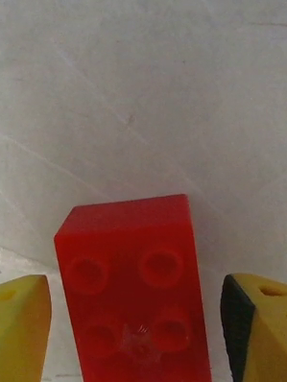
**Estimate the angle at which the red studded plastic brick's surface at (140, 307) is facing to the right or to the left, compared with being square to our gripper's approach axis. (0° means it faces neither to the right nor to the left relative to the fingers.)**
4° left

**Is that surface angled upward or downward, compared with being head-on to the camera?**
down

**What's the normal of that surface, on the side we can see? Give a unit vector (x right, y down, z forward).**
(-0.04, 0.31, -0.95)

